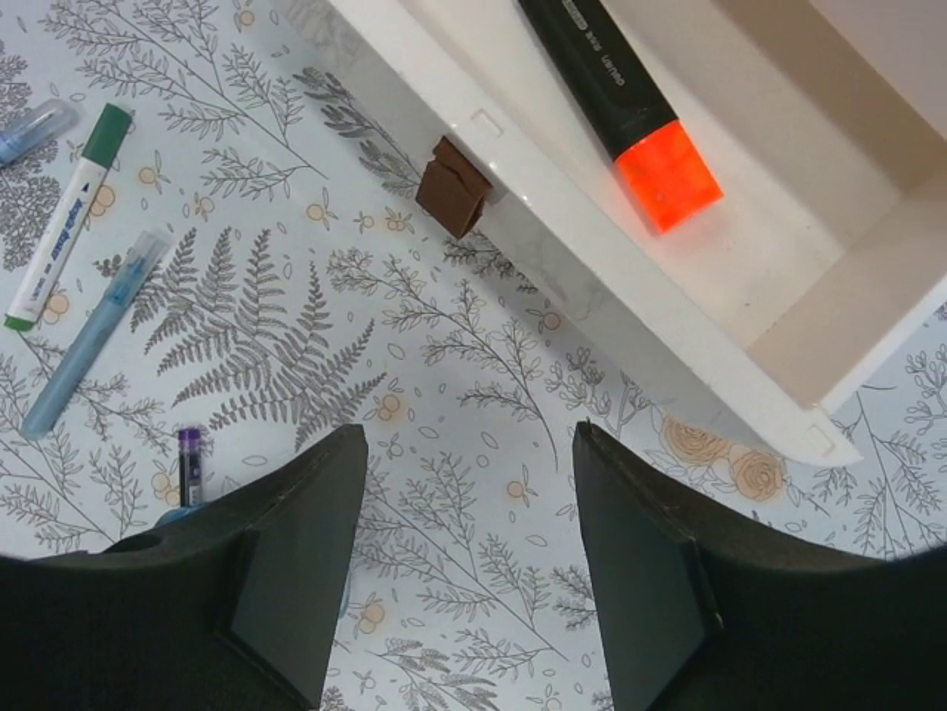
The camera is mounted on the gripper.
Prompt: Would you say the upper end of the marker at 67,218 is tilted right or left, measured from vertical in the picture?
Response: right

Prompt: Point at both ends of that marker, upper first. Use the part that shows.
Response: 119,109 and 15,330

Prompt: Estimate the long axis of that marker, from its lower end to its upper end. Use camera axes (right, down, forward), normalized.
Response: x=0.40, y=-0.91, z=0.04

